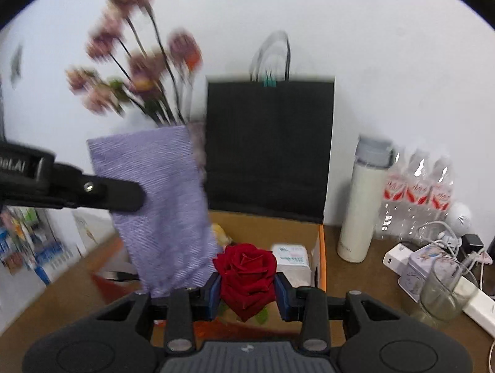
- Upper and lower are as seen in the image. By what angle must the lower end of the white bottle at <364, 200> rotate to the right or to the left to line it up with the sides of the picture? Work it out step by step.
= Ends: lower <350, 262>; upper <373, 137>
Result: turn it 10° right
